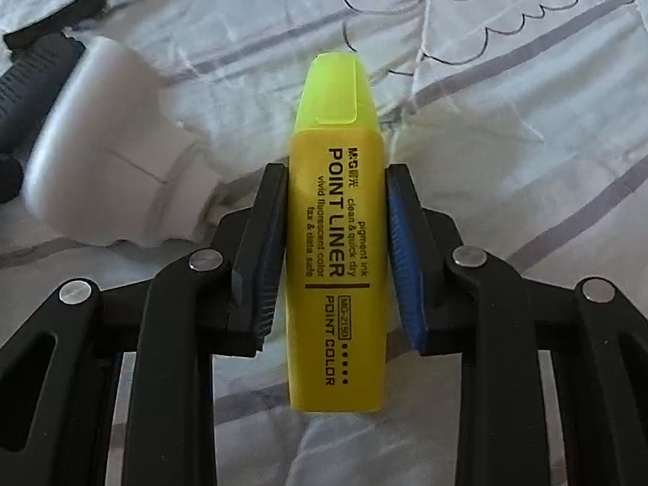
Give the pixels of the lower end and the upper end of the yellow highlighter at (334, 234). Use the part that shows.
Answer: (337, 414) and (331, 51)
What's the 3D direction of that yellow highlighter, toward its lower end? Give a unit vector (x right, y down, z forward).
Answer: (0.01, 0.99, -0.14)
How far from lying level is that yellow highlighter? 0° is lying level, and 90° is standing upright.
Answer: 13°
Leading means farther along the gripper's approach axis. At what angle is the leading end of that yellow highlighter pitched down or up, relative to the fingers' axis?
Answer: Up by 44°
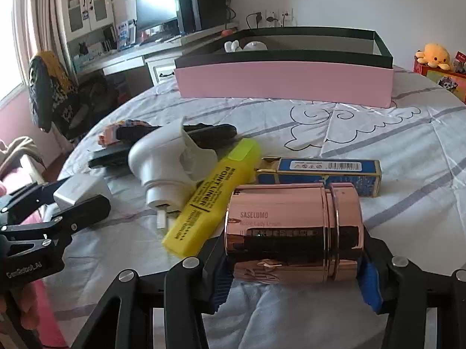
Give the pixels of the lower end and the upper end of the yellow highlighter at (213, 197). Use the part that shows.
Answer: (174, 255) and (255, 141)
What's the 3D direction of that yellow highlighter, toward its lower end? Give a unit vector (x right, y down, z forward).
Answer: (-0.49, 0.67, -0.56)
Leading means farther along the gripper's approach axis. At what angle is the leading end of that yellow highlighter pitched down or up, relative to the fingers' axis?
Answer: Up by 27°
